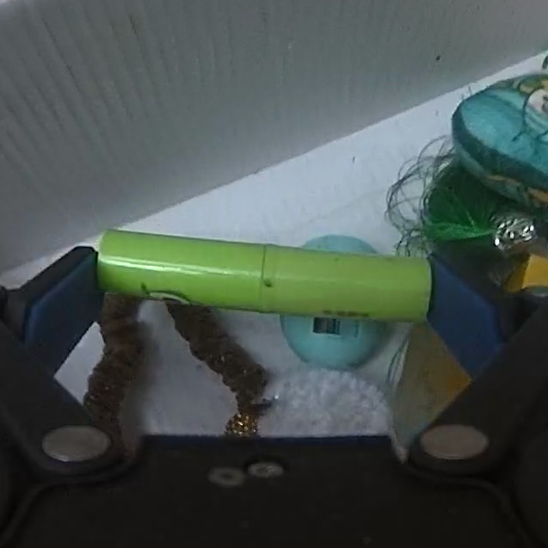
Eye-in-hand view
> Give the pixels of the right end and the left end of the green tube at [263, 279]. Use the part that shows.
[429, 292] and [97, 258]
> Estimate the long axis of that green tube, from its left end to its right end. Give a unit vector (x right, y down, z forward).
(0.99, 0.10, -0.04)
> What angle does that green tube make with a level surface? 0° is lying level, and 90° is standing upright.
1 deg
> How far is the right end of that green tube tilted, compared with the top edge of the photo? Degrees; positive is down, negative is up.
6
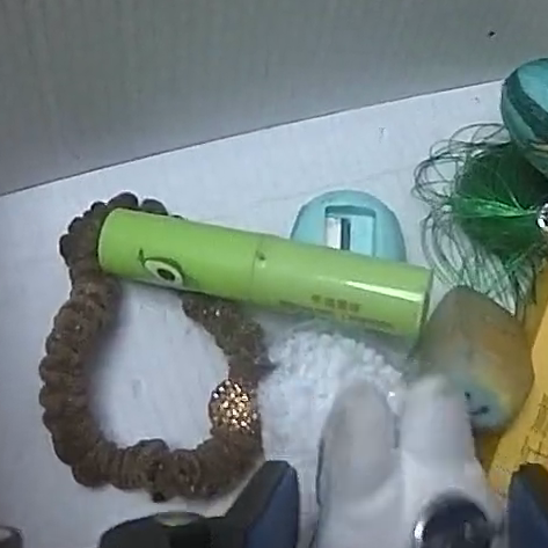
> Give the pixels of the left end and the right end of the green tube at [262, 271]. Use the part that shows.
[99, 236] and [426, 305]
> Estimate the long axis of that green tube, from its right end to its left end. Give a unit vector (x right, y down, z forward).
(-0.95, -0.20, 0.23)
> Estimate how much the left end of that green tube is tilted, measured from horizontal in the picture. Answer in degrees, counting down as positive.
-12
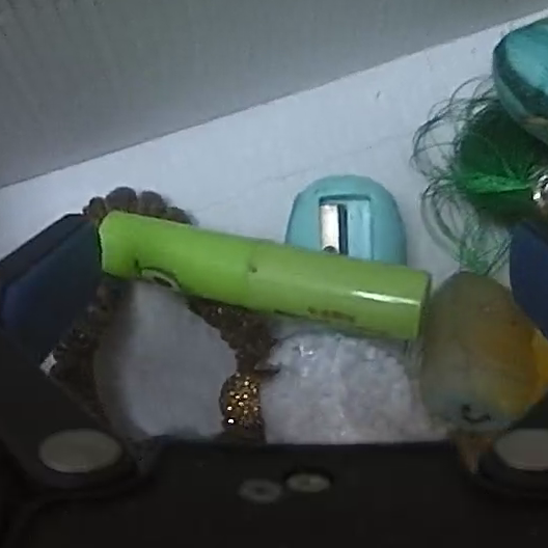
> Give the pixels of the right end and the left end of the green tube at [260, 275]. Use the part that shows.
[424, 311] and [97, 231]
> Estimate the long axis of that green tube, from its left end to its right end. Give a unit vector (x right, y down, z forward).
(0.94, 0.23, -0.25)
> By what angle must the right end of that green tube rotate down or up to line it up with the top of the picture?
turn it 14 deg up
